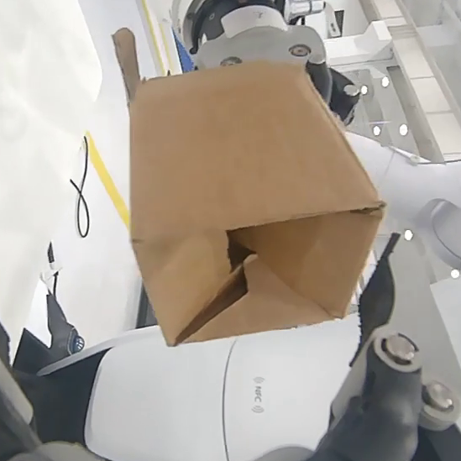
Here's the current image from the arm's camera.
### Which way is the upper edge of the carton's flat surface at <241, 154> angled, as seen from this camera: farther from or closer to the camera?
farther from the camera

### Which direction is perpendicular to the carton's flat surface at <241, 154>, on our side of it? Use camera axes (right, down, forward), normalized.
[-0.03, -0.60, -0.80]

